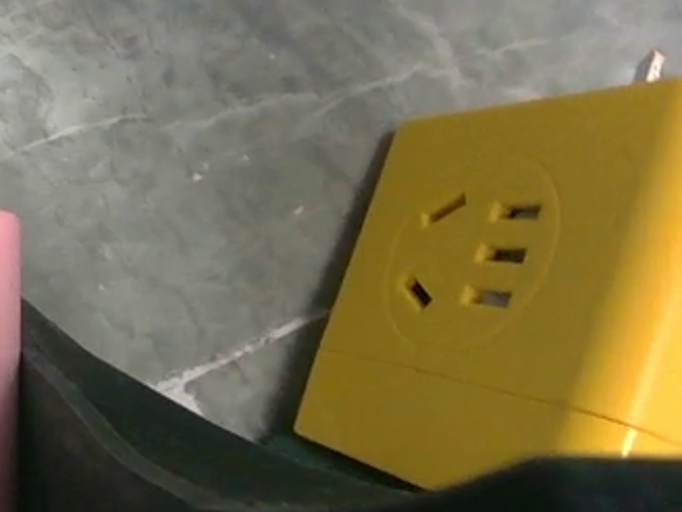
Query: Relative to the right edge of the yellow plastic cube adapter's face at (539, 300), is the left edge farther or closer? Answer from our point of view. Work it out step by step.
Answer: Normal (right, down, forward): [-0.80, -0.35, -0.49]
Result: farther
